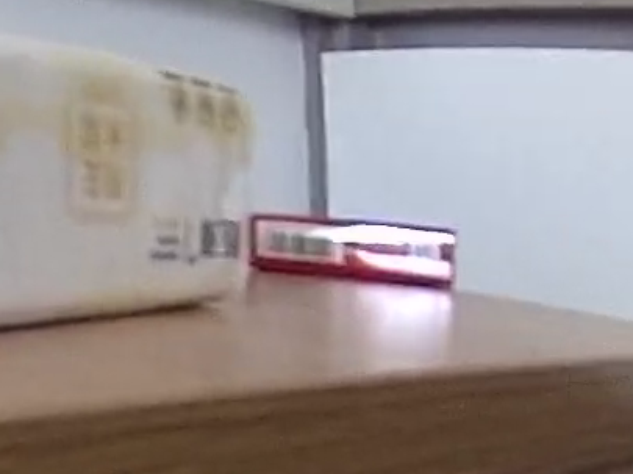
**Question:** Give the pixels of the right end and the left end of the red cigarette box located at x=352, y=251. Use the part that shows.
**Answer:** x=457, y=262 and x=246, y=242

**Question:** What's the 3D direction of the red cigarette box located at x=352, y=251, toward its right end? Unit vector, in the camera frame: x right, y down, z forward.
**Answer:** (0.98, 0.04, -0.18)

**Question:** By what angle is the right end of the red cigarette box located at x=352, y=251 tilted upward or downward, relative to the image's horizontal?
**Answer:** 5 degrees downward

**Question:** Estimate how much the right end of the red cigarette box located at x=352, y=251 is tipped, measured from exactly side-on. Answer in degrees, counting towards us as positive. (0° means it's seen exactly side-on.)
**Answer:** 8

